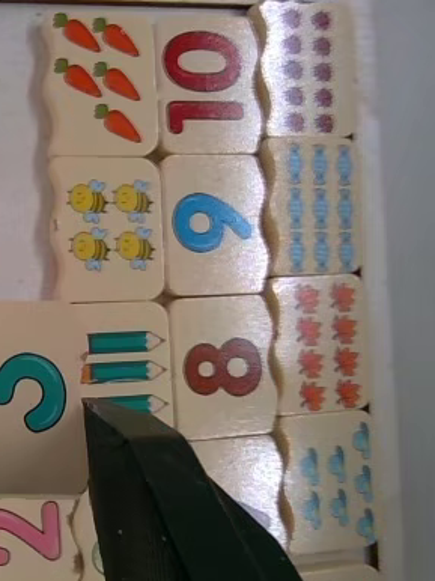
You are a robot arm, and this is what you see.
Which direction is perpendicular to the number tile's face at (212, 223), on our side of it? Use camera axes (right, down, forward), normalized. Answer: [0.52, -0.12, -0.85]
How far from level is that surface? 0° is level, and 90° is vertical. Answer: 1 degree
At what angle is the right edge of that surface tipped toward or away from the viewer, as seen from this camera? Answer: away by 31 degrees
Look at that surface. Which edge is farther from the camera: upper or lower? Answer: upper
